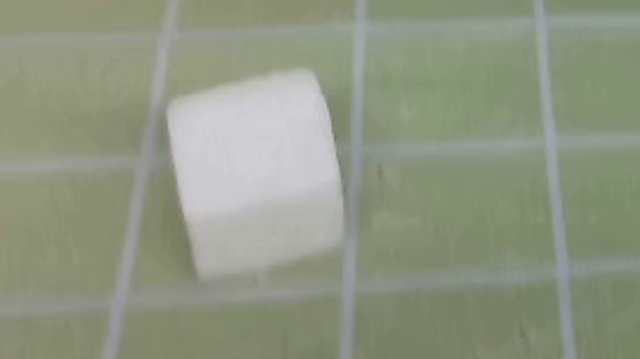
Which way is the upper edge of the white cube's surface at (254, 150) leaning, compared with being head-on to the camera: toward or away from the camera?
Away from the camera
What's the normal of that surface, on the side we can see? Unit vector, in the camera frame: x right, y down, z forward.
(-0.08, -0.56, -0.83)
